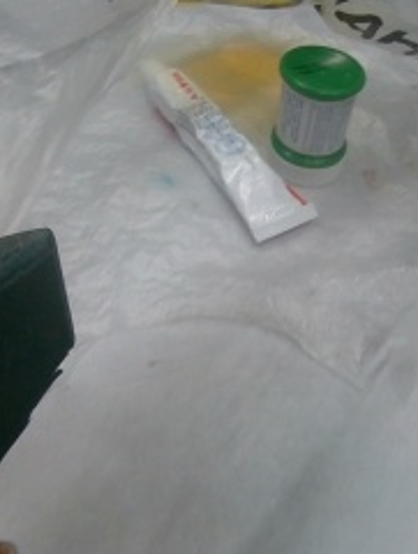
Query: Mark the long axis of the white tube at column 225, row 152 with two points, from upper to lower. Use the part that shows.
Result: column 147, row 60 and column 295, row 235
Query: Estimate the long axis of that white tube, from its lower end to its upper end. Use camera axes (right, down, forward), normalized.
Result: x=-0.53, y=-0.73, z=0.42
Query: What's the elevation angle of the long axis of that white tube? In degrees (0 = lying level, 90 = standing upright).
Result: 5°
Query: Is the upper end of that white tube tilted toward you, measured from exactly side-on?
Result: no
